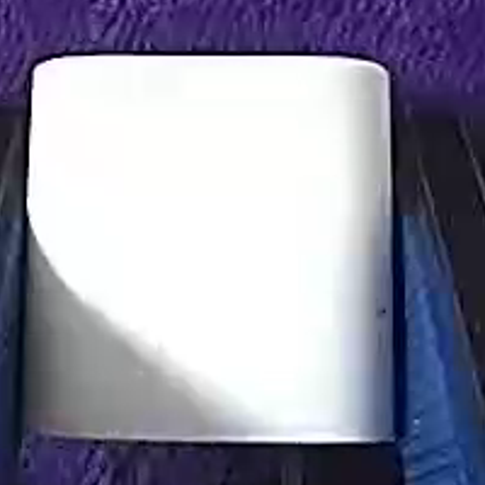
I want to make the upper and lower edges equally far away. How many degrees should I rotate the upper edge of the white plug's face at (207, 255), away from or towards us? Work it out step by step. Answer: Normal (right, down, forward): x=-0.13, y=-0.11, z=-0.99
Result: turn it towards us by 6 degrees
